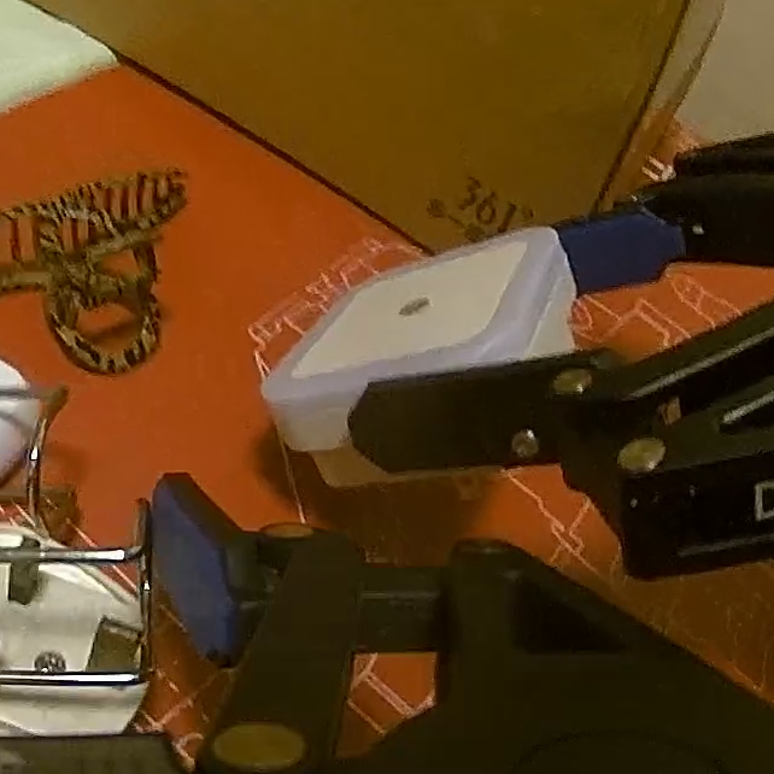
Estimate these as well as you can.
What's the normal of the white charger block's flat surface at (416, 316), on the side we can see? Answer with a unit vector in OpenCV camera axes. x=-0.33, y=-0.84, z=-0.43
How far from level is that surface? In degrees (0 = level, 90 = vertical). 45 deg
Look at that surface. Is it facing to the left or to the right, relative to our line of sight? left
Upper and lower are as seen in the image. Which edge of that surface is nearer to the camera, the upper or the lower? lower
